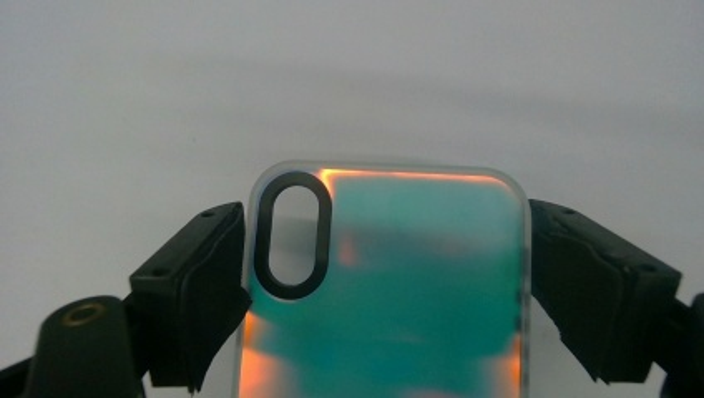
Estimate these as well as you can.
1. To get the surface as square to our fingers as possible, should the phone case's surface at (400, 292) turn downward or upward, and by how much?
turn it 20° down
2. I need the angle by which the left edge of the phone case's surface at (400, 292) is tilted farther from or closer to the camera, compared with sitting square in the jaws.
1° farther
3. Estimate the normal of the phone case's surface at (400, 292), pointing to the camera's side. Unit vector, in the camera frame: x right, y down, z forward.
x=-0.01, y=-0.04, z=-1.00
